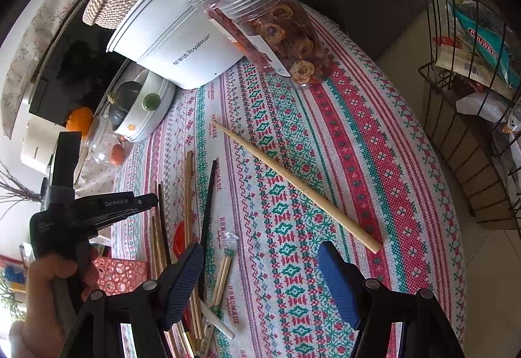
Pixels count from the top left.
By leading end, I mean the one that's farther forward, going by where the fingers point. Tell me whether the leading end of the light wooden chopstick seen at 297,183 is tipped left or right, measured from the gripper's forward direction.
left
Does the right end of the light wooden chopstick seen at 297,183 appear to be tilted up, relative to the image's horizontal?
no
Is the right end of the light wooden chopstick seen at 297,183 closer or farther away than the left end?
closer
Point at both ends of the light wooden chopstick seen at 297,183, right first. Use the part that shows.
379,249 and 212,120
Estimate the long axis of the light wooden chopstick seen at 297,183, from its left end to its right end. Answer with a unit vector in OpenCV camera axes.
x=0.61, y=0.52, z=-0.60
